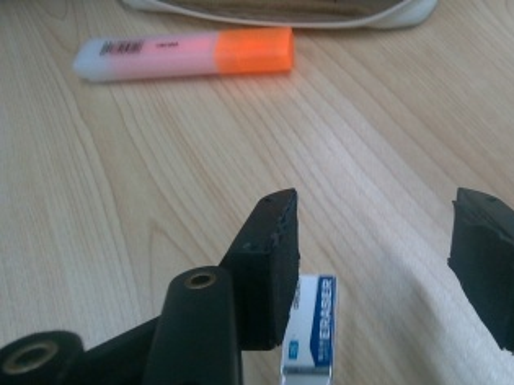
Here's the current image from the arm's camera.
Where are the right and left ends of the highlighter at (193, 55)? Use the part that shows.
(293, 47) and (72, 63)
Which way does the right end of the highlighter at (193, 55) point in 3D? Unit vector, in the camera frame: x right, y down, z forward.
(0.96, -0.05, -0.28)
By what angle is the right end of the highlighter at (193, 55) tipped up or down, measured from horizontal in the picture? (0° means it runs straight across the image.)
4° up
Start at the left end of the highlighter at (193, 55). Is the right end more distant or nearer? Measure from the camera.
Nearer
